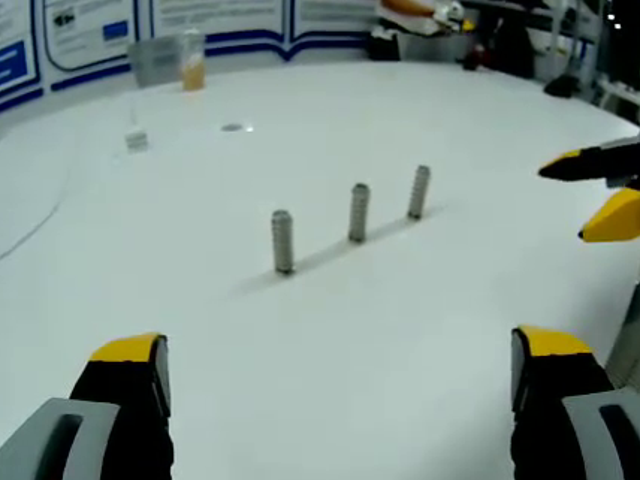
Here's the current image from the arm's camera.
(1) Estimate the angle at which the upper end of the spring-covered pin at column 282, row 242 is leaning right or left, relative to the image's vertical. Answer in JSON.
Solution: {"direction": "left", "degrees": 2}
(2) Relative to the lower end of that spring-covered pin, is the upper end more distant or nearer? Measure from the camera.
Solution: Nearer.
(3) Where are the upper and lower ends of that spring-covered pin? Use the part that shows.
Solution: column 282, row 209 and column 284, row 274
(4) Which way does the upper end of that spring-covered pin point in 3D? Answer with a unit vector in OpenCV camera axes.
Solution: (0.05, -0.77, -0.63)
